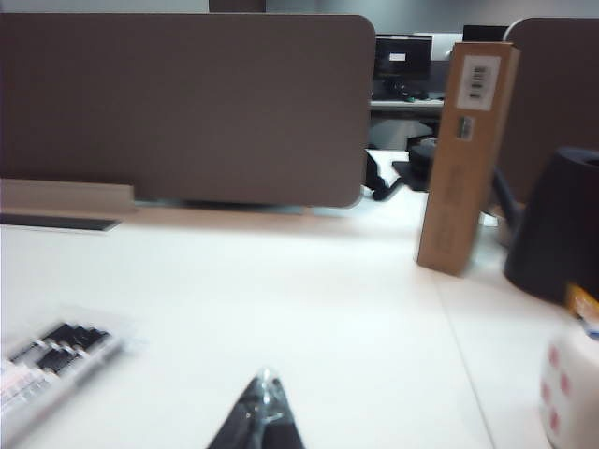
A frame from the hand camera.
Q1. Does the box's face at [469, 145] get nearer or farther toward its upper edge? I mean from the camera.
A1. Nearer

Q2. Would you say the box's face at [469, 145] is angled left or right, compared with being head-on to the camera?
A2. Left

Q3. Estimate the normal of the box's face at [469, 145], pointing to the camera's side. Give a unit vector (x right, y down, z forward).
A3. x=-0.56, y=0.36, z=-0.74

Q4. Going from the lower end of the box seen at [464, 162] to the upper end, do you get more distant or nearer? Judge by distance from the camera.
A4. Nearer

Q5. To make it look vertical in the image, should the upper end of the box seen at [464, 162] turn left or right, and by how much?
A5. Turn it left by 13 deg

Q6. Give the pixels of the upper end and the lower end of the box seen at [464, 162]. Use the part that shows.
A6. [491, 41] and [439, 271]

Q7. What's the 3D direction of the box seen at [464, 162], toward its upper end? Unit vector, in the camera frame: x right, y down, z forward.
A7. x=0.04, y=-0.89, z=-0.46

